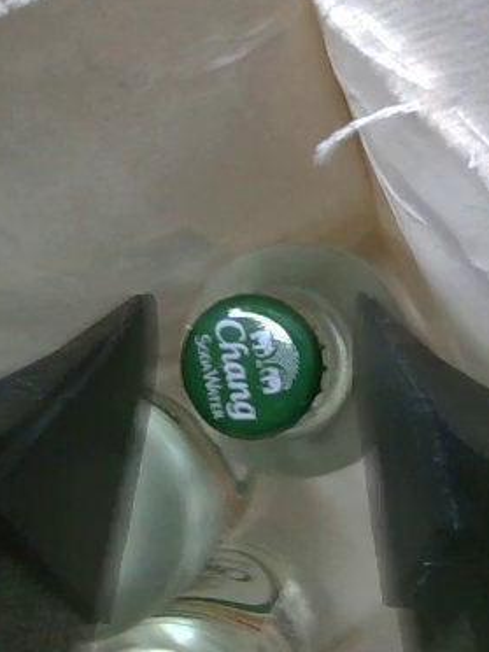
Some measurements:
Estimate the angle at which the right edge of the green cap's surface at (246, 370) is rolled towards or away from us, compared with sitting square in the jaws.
6 deg towards us
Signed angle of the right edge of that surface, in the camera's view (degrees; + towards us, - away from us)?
10
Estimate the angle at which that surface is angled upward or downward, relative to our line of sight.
7 deg downward
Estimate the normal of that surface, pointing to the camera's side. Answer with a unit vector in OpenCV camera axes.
x=-0.17, y=0.06, z=-0.98
